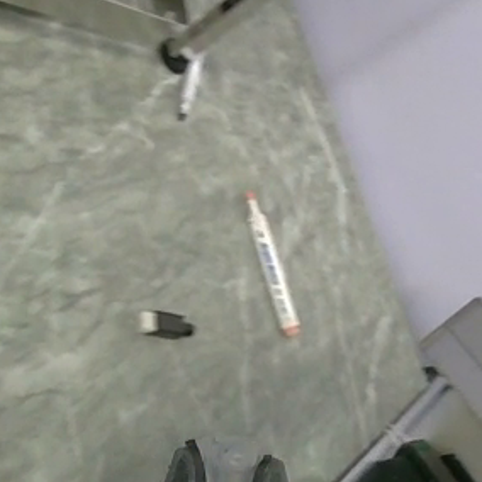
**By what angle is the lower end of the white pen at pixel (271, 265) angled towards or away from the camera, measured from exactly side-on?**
Towards the camera by 7 degrees.

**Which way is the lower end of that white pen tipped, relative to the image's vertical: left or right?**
Right.

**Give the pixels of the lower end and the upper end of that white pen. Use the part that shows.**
(293, 336) and (248, 192)

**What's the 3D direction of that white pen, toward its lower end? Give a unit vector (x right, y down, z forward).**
(0.30, 0.94, -0.17)

